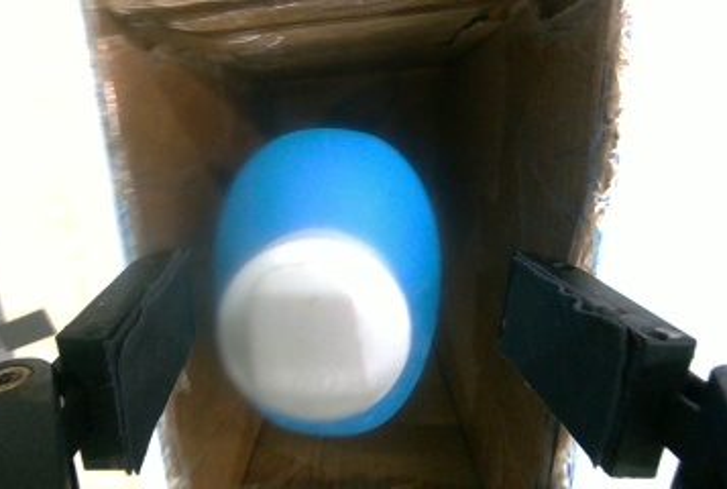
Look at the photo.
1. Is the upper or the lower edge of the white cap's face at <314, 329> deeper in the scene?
Lower.
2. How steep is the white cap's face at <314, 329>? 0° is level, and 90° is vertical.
2°.
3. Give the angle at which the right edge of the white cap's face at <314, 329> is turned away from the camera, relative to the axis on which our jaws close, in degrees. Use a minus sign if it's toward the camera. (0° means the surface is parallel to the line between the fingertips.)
-7
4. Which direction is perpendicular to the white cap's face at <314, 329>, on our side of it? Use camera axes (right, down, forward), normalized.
x=0.01, y=0.23, z=-0.97
